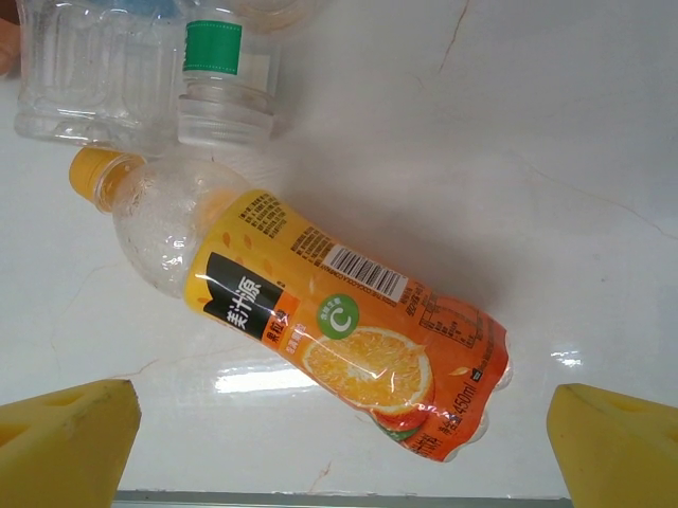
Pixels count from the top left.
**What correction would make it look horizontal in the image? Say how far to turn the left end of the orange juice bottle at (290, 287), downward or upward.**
Turn it down by 32°.

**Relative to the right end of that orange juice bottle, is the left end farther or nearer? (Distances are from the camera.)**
Farther.

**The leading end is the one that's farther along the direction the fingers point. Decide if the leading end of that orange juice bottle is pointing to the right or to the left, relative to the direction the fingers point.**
Left.

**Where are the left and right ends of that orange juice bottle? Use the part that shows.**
(77, 155) and (492, 411)

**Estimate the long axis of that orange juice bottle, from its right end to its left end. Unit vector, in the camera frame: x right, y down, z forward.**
[-0.85, -0.50, 0.14]

